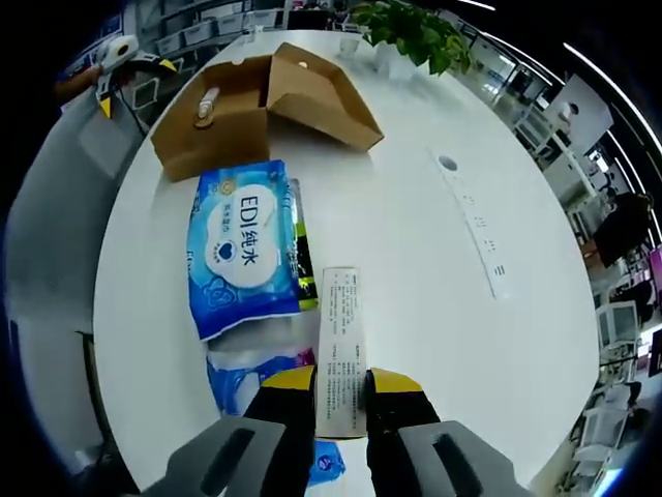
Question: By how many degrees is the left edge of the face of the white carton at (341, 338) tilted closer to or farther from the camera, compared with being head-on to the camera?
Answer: 3 degrees closer to the camera

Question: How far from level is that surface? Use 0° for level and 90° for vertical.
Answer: 23 degrees

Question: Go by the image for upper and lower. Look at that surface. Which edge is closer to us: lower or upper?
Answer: The lower edge

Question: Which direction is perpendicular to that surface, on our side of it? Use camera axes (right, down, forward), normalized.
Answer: x=0.01, y=-0.73, z=-0.68

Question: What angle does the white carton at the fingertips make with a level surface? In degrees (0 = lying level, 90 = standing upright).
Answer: 22 degrees

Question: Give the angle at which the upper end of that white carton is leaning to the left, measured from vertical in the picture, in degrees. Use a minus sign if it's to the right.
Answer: 0

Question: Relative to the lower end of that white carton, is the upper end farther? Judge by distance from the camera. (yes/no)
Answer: Yes

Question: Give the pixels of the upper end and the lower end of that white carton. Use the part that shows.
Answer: (342, 267) and (341, 438)

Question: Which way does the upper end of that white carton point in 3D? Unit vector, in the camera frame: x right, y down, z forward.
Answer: x=0.04, y=-0.66, z=0.75

